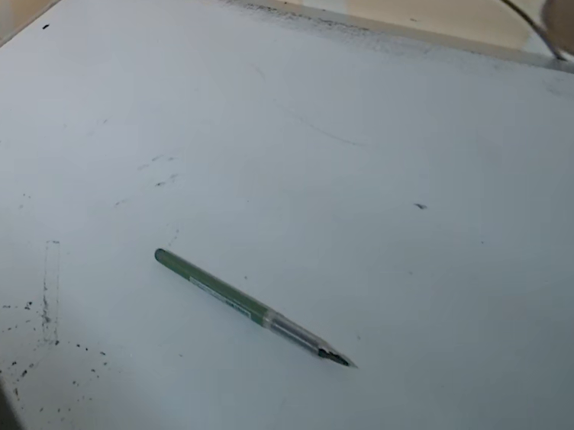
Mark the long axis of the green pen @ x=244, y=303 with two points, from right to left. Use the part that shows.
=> x=353, y=366 and x=155, y=252
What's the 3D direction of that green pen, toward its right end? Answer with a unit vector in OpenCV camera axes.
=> [0.91, 0.30, -0.30]
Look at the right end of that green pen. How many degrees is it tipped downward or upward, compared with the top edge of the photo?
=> down by 30 degrees
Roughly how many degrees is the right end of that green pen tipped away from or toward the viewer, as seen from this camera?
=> toward by 19 degrees
